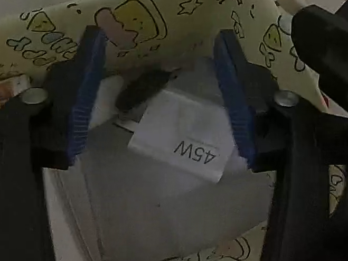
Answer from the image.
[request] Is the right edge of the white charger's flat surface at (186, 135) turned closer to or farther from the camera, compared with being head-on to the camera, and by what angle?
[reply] 6 degrees farther
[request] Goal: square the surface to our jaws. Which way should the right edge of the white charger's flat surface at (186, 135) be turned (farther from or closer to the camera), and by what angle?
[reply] Turn it 1 degree closer to the camera
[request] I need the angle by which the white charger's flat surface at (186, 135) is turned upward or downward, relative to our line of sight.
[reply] 3 degrees up
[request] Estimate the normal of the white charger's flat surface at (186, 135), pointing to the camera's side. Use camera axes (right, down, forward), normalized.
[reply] x=0.08, y=-0.07, z=-0.99
